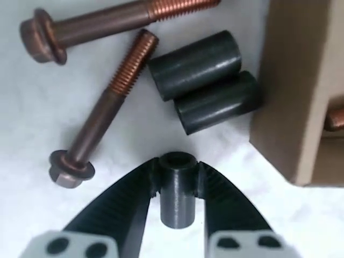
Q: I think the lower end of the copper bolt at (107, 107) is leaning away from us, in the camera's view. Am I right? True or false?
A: true
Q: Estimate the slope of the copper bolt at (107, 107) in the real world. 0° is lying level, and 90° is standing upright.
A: 6 deg
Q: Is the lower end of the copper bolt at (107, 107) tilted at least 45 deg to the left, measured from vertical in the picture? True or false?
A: false
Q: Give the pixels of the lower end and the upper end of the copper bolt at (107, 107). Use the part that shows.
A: (60, 185) and (151, 33)
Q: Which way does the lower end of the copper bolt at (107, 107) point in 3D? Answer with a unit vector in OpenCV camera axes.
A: x=-0.54, y=0.83, z=0.16
